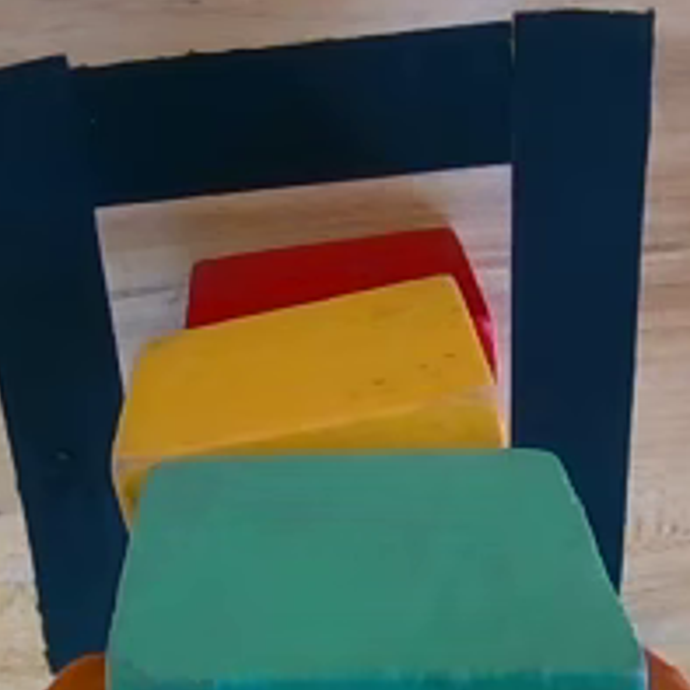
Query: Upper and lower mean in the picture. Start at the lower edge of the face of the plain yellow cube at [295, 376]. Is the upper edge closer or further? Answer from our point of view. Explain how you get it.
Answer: Normal (right, down, forward): (-0.19, -0.88, -0.44)
Result: further
